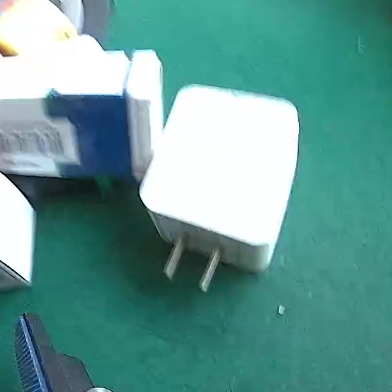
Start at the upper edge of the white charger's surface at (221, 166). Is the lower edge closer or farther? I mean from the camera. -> closer
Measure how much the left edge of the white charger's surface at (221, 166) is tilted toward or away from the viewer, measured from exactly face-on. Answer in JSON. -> {"direction": "away", "degrees": 7}
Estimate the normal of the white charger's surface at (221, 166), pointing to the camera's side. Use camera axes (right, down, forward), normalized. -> (-0.15, -0.49, -0.86)
